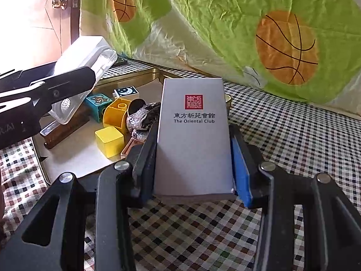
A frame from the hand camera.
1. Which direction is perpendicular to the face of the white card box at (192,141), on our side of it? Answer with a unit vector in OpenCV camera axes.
x=-0.08, y=-0.39, z=-0.92
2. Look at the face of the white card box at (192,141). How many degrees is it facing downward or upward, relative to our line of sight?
21° up.
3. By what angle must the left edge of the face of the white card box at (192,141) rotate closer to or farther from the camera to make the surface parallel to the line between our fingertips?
Turn it 1° closer to the camera.
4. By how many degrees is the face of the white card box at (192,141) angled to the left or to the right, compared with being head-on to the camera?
1° left.
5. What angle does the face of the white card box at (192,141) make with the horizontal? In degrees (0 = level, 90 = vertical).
29°.
